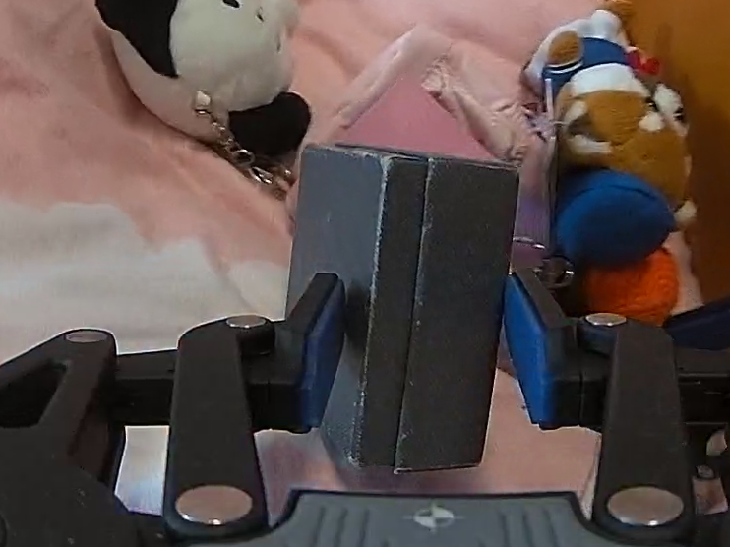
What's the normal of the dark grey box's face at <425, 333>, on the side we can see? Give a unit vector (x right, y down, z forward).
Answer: [0.17, 0.12, -0.98]
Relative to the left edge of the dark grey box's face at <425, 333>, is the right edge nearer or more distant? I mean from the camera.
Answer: more distant
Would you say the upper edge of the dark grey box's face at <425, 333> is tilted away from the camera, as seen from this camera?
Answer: nope
